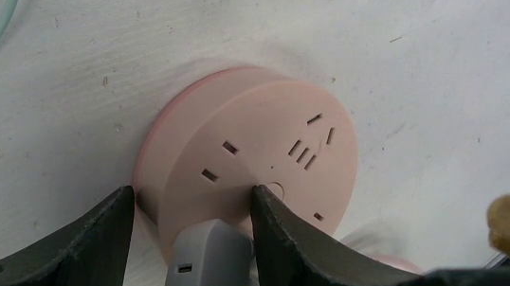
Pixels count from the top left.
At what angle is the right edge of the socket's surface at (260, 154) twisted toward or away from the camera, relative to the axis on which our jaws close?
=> 25° away from the camera
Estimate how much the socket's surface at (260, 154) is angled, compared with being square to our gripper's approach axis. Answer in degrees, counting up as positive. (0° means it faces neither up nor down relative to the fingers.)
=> 28
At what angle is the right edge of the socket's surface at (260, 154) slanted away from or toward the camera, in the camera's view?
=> 36° away from the camera
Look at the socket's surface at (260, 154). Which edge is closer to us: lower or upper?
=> The upper edge
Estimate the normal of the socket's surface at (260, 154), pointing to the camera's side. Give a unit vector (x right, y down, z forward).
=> (0.53, 0.35, -0.77)
